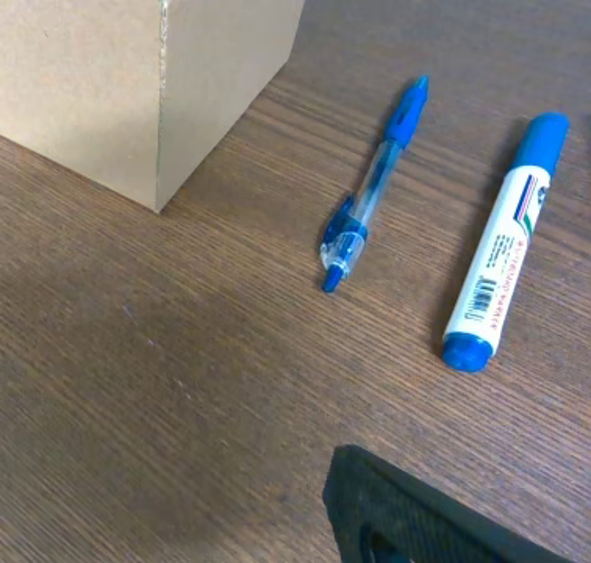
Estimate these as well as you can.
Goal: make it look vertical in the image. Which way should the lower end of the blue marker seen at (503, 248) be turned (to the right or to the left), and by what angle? Turn it 20° right
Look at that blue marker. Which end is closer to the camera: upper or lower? Lower
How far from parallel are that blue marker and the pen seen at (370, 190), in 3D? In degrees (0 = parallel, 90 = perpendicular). 2°
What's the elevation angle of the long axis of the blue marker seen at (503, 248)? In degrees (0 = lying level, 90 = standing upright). 0°
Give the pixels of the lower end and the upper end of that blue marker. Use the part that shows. (458, 369) and (554, 113)
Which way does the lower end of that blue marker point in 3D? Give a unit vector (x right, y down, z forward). x=-0.39, y=0.72, z=-0.57
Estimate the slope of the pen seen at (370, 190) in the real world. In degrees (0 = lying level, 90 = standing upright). 1°
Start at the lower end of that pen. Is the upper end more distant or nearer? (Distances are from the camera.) More distant
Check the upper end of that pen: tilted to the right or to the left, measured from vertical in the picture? Right
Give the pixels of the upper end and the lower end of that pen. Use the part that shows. (427, 76) and (320, 289)
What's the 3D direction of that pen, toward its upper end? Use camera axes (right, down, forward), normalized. x=0.37, y=-0.74, z=0.56
